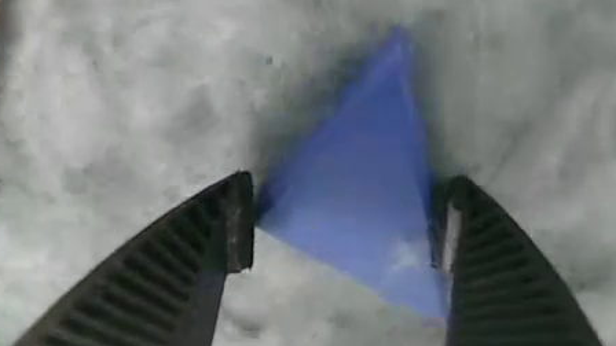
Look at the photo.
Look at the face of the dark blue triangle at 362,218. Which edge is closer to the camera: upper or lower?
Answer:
Upper.
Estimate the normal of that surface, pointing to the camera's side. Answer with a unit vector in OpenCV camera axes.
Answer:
[-0.05, 0.61, -0.79]
